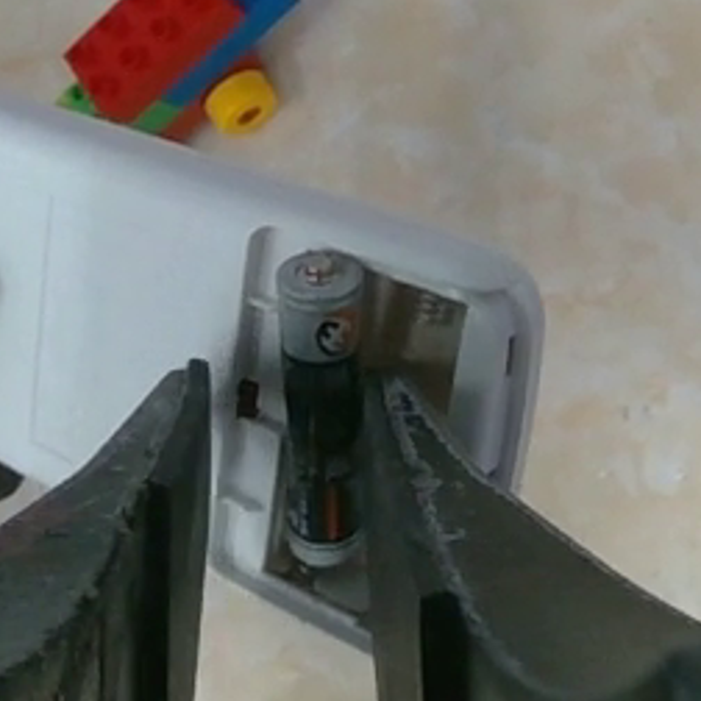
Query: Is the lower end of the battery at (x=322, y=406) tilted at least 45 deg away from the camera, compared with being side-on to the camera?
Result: nope
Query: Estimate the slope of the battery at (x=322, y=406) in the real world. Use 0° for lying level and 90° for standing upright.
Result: 25 deg
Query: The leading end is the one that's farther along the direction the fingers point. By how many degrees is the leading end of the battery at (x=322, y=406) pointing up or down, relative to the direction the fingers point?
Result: up by 62 deg
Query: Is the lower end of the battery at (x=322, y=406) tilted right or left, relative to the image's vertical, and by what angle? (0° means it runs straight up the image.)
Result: left by 2 deg
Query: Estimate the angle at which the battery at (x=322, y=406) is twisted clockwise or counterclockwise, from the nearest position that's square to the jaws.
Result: clockwise by 1 deg
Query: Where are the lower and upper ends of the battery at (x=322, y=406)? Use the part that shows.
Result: (x=317, y=566) and (x=326, y=252)
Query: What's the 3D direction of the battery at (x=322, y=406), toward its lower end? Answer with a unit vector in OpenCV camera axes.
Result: [-0.03, 0.89, 0.46]
